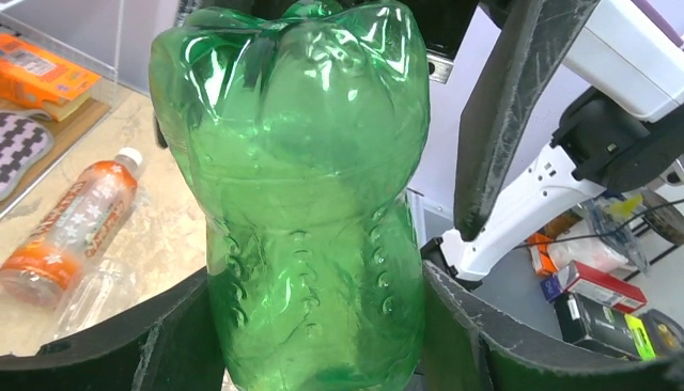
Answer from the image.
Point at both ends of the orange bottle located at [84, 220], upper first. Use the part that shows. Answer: [137, 150] and [23, 299]
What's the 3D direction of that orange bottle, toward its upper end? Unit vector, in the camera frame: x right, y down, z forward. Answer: (0.09, -0.66, 0.74)
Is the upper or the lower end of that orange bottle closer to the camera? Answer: The lower end.
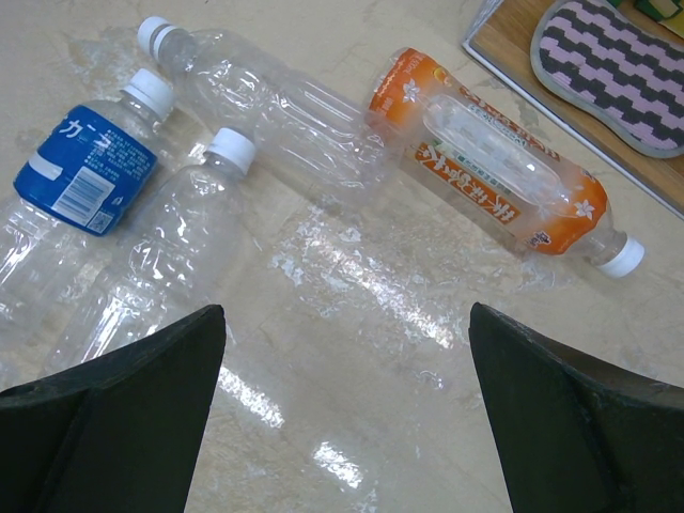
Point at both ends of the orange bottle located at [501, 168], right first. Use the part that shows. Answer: [632, 269] and [379, 76]
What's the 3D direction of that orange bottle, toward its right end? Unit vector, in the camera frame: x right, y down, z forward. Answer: (0.80, 0.60, -0.03)
